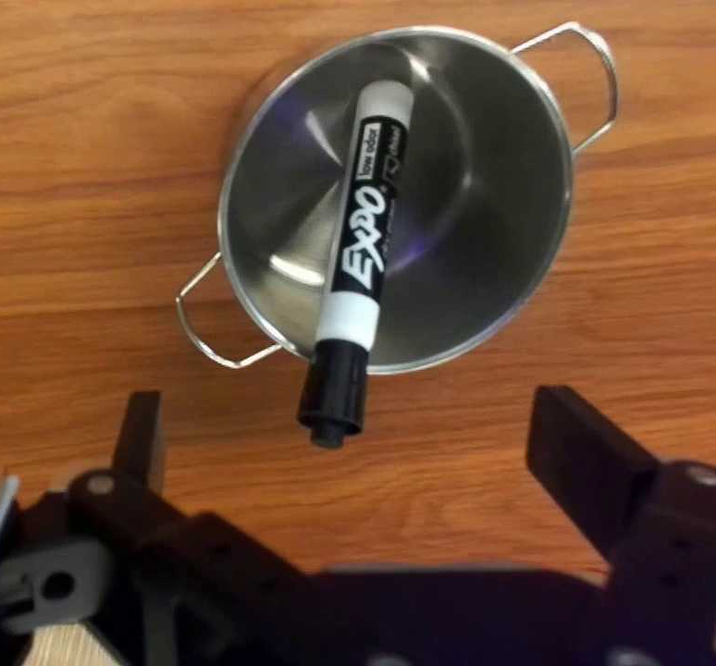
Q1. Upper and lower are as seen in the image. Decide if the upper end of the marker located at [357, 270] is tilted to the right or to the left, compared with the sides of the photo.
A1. To the right.

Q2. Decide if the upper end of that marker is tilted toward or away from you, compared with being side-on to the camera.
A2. Away from me.

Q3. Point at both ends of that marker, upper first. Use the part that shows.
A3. [390, 80] and [325, 447]

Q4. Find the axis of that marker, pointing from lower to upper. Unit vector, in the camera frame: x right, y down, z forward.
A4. (0.16, -0.93, 0.34)

